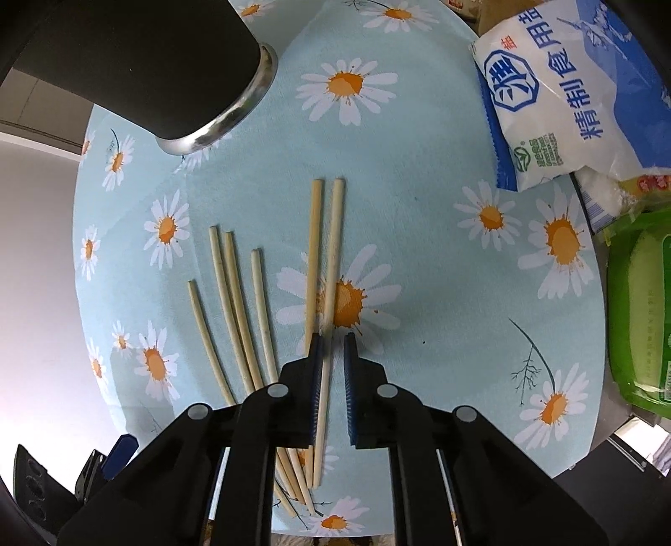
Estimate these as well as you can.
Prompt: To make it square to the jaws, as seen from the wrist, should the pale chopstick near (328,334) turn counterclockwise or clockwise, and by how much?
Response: turn it counterclockwise by 4°

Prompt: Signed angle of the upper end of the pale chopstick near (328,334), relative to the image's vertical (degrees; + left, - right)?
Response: -4

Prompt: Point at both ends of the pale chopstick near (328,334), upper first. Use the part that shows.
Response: (339,178) and (317,487)

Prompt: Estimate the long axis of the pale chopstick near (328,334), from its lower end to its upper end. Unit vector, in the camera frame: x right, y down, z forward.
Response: x=0.07, y=-1.00, z=0.00

